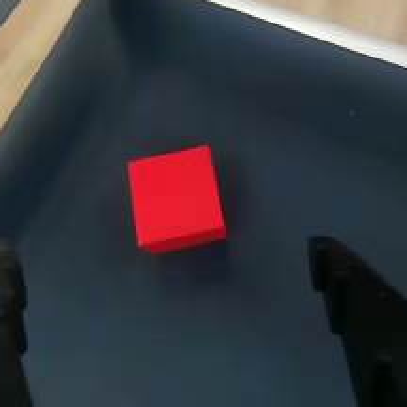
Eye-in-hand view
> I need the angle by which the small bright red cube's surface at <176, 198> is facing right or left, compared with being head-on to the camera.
Left by 11°.
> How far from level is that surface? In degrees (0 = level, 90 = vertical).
1°.
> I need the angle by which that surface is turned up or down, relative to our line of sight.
Up by 12°.
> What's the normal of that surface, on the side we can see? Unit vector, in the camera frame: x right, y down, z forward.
(-0.13, -0.19, -0.97)
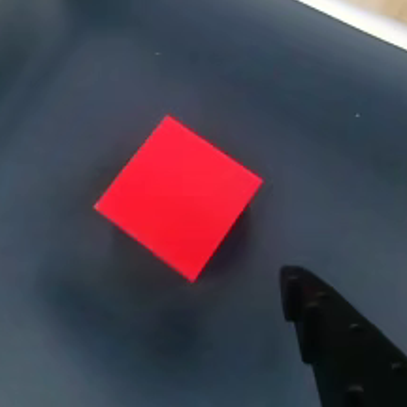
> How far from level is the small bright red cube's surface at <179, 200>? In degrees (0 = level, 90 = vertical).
2°.
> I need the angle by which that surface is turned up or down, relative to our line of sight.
Up by 10°.
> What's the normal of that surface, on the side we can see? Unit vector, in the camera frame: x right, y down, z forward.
(0.02, -0.17, -0.99)
